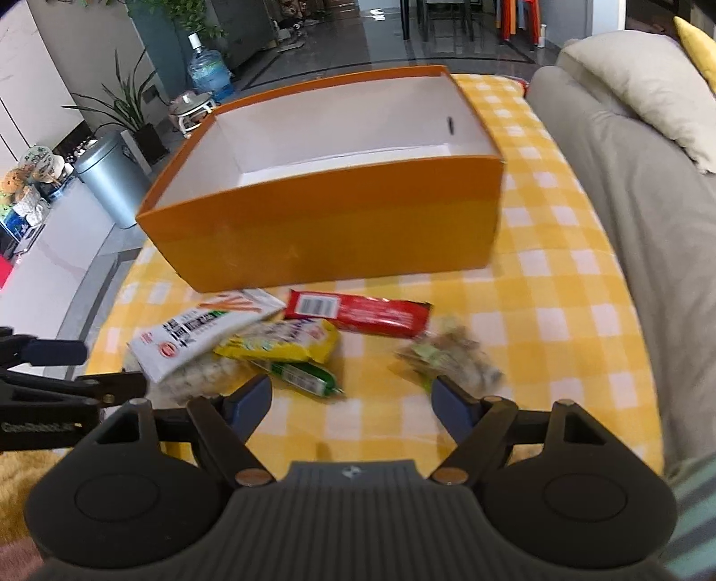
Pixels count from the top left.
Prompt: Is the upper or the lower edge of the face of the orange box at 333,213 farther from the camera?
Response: lower

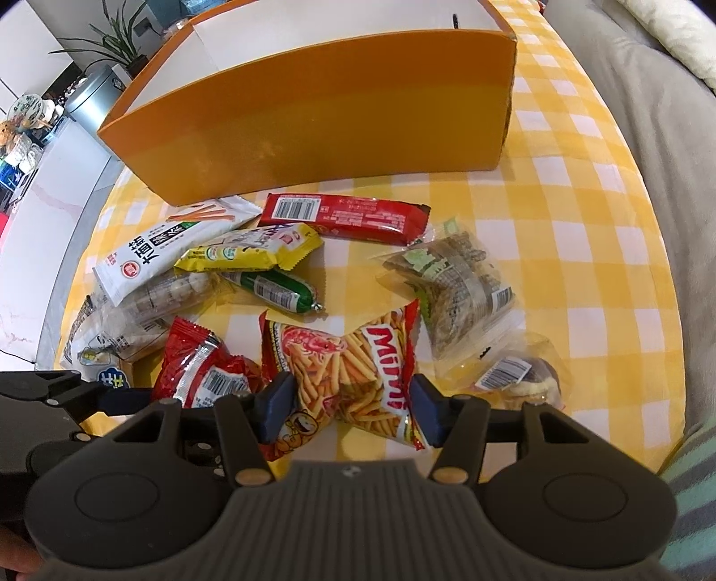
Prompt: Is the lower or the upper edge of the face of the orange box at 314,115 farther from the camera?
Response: lower

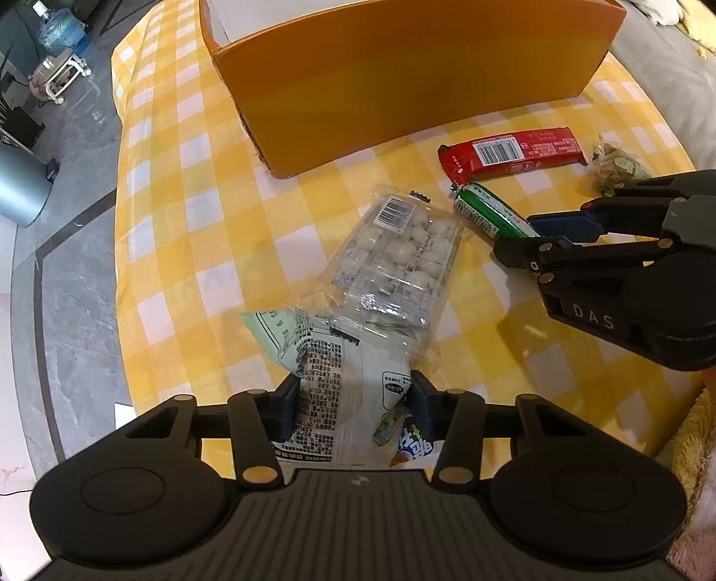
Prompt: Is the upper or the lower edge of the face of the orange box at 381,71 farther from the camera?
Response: lower

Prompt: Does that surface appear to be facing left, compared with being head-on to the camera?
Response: no

